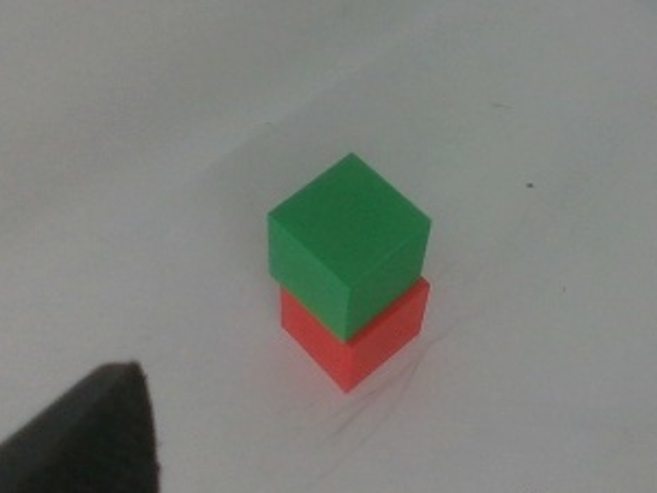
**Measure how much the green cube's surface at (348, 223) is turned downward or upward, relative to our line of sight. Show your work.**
Normal (right, down, forward): [0.06, -0.42, -0.90]
Result: up by 26°

